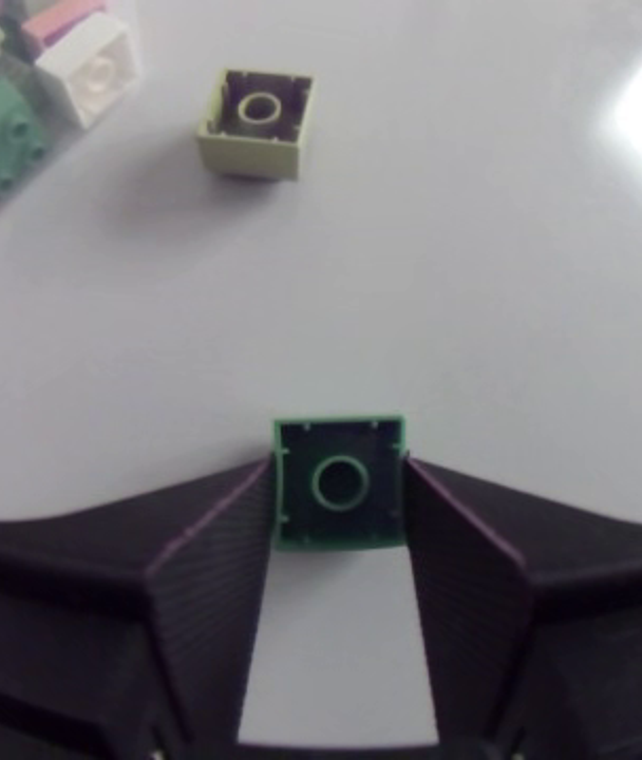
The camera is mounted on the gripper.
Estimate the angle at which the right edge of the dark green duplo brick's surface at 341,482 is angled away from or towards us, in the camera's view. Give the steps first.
Normal (right, down, forward): x=-0.03, y=-0.11, z=-0.99
Result: 0 deg

